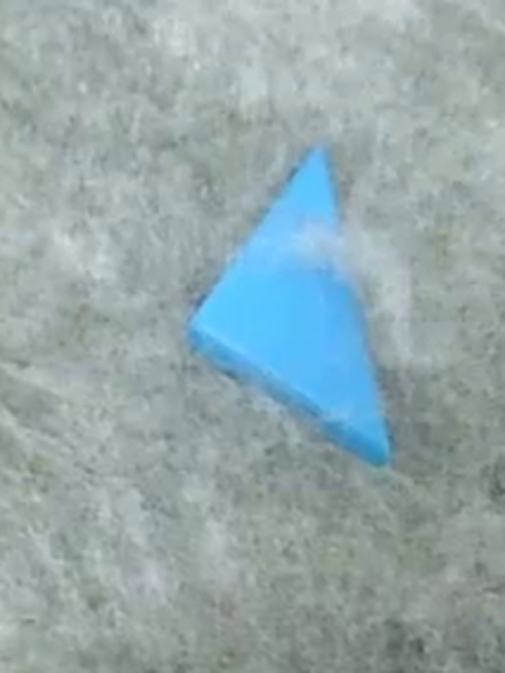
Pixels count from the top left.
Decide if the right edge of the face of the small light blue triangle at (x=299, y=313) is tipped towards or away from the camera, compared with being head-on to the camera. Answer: Away from the camera.
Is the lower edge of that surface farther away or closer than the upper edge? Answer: Closer.
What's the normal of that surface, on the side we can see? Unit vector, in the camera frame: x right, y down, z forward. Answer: (0.29, -0.41, -0.86)
